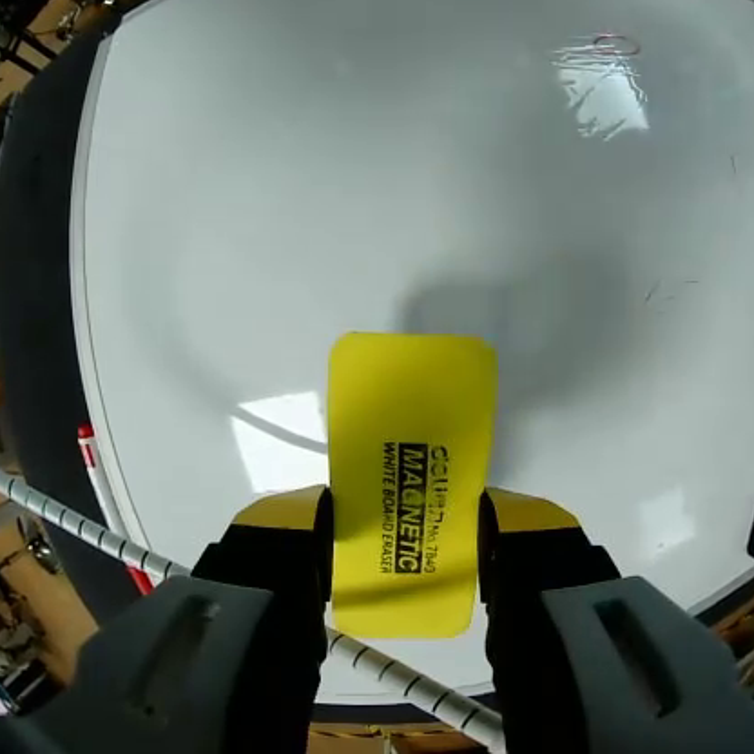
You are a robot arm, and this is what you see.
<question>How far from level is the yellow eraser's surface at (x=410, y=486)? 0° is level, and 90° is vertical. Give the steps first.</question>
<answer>Normal (right, down, forward): [-0.06, 0.10, -0.99]
Up: [-0.09, 0.14, -0.98]
Result: 4°.</answer>
